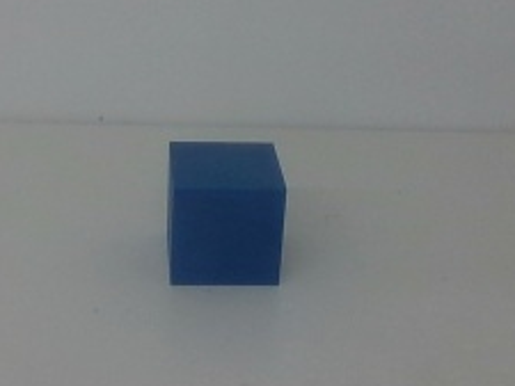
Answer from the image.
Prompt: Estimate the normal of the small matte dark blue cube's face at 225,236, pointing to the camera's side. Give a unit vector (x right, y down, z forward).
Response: x=0.10, y=0.52, z=-0.85

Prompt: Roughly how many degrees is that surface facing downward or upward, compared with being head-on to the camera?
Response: downward by 34°

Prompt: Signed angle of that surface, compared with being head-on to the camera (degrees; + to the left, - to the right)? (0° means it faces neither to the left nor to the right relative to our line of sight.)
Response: -5

